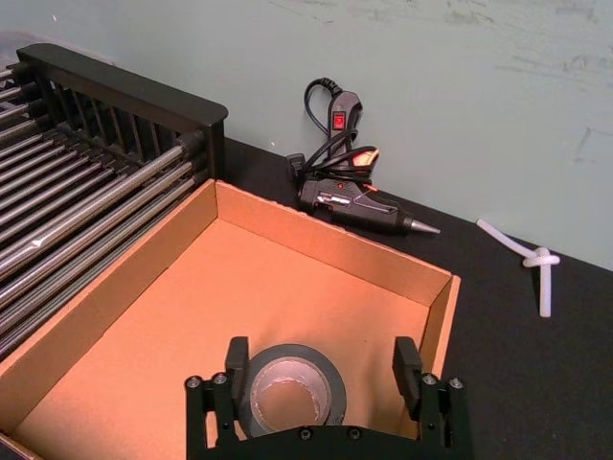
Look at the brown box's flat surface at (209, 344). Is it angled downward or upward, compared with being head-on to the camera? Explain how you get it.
Normal (right, down, forward): x=0.09, y=-0.71, z=-0.69
Result: Up.
